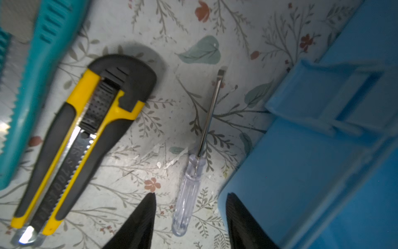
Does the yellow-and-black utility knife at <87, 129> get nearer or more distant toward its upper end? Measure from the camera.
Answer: Nearer.
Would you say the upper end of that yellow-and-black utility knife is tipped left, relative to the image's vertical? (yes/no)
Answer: No.
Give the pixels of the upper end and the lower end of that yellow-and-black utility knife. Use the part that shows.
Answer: <135, 55> and <14, 244>
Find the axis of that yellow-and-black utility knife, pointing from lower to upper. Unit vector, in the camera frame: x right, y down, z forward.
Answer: x=0.63, y=-0.77, z=-0.11
